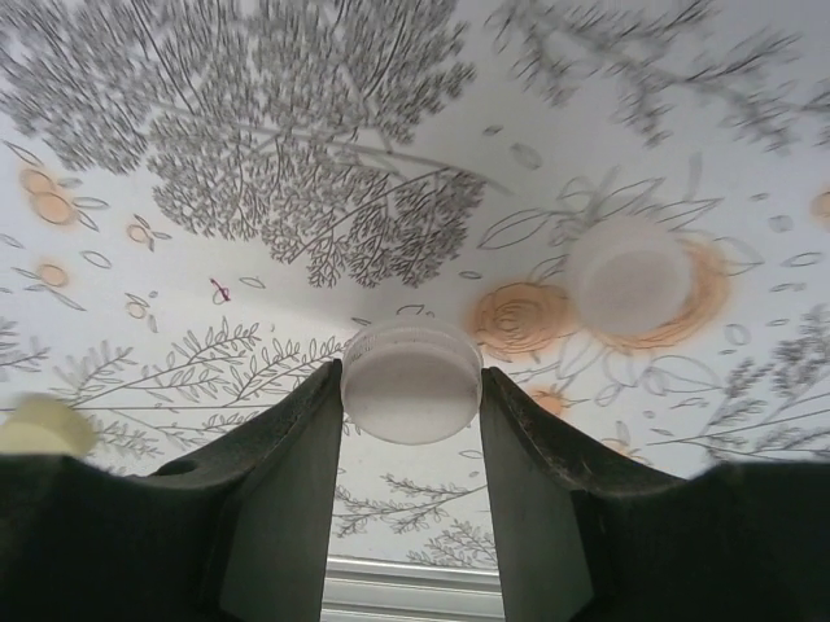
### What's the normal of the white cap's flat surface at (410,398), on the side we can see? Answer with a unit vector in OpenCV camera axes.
[0.01, 0.53, -0.85]

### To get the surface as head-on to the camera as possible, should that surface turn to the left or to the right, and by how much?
0°.

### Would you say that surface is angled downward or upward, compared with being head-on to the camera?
Downward.

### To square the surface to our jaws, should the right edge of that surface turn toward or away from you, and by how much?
Turn it 1° toward me.

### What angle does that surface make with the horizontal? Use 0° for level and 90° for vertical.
4°.

